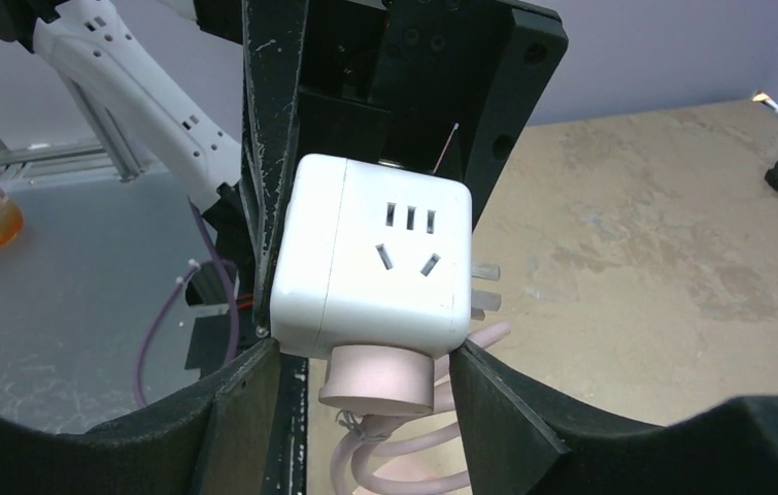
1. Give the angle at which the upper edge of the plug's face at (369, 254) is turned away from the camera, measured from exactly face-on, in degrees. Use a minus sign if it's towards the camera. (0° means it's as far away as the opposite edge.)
22
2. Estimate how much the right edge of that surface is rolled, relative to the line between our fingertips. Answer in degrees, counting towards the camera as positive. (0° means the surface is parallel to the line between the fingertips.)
-8
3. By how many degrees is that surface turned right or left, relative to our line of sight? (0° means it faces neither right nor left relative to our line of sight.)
8 degrees right
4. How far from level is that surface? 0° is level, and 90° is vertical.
25 degrees
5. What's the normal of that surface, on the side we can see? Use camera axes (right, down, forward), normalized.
(0.18, -0.39, -0.90)
